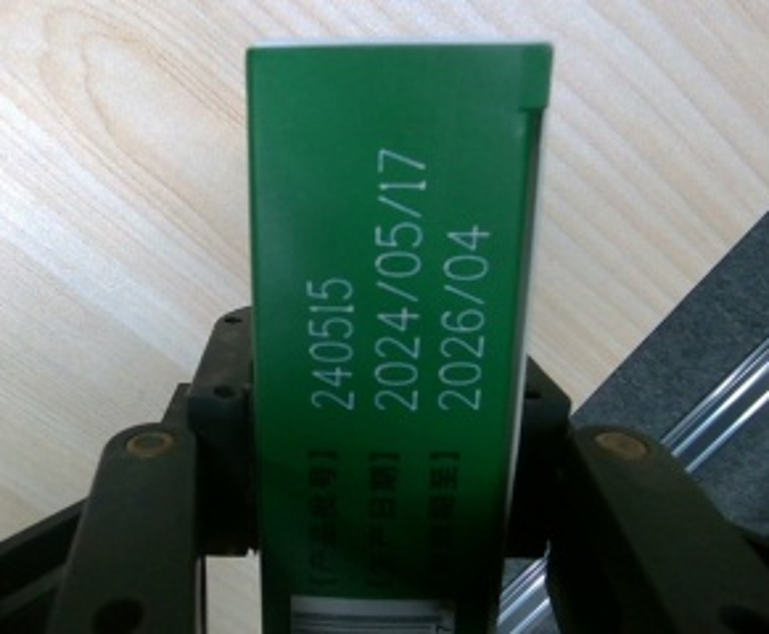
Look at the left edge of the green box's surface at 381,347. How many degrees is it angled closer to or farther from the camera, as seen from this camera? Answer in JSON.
{"direction": "closer", "degrees": 5}
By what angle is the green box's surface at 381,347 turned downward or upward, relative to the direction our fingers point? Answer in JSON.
{"direction": "up", "degrees": 1}
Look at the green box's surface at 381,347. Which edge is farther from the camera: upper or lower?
lower
